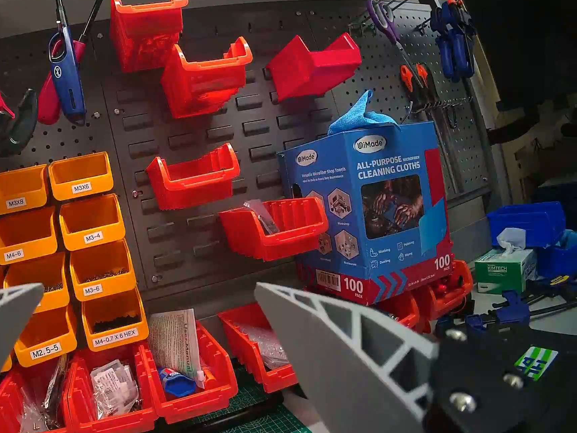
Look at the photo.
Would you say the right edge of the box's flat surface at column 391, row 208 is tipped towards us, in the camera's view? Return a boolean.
false
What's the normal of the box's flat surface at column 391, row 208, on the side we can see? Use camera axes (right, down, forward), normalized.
x=0.51, y=0.03, z=-0.86
